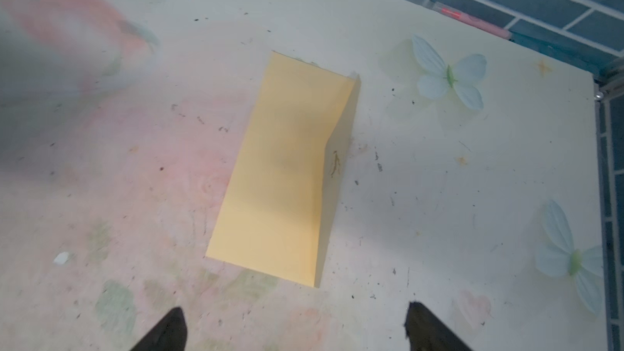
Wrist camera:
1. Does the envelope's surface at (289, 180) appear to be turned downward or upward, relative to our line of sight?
Upward
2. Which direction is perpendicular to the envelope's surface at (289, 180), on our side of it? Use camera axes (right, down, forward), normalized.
(0.21, -0.24, -0.95)
